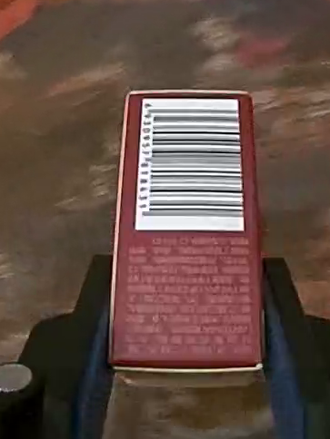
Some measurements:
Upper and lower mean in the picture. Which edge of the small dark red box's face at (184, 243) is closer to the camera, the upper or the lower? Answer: lower
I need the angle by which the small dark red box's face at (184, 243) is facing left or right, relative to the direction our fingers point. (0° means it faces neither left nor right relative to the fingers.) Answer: left by 4 deg
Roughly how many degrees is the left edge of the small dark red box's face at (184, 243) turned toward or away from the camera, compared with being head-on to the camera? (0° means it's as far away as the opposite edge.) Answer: away by 2 deg
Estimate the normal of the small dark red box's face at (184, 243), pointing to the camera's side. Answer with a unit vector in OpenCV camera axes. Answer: x=-0.07, y=-0.33, z=-0.94
